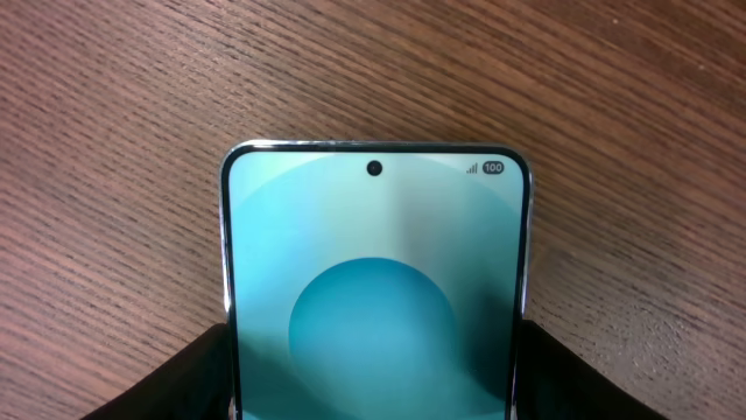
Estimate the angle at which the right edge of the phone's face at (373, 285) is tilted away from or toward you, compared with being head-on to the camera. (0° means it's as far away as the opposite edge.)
0 deg.
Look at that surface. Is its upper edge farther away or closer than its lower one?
Closer.
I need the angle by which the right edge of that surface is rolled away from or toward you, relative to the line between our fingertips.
0 deg.
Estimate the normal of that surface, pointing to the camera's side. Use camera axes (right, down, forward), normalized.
x=0.00, y=0.12, z=-0.99
